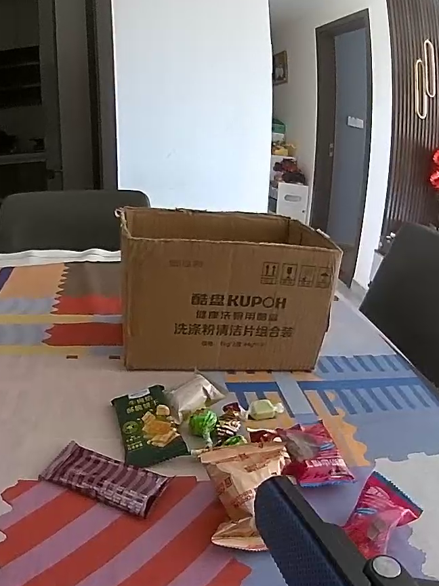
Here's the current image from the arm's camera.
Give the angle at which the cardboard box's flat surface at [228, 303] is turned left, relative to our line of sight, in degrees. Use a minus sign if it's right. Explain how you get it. Normal (right, down, forward): [0.20, 0.41, -0.89]
Result: -14
